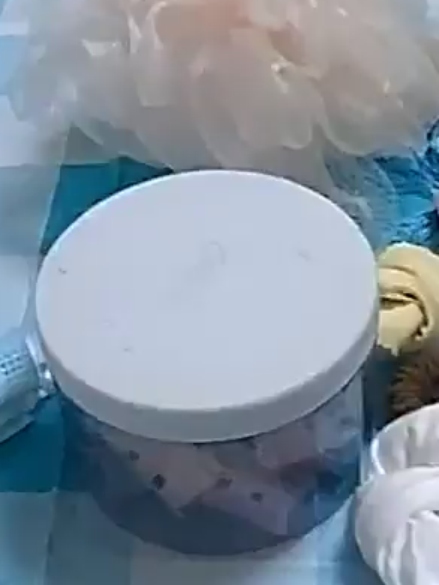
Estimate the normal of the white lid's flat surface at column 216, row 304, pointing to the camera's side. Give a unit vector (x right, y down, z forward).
(-0.07, -0.70, -0.71)
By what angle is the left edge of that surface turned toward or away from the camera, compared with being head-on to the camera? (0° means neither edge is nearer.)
6° away from the camera
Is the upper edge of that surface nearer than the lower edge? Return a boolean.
false
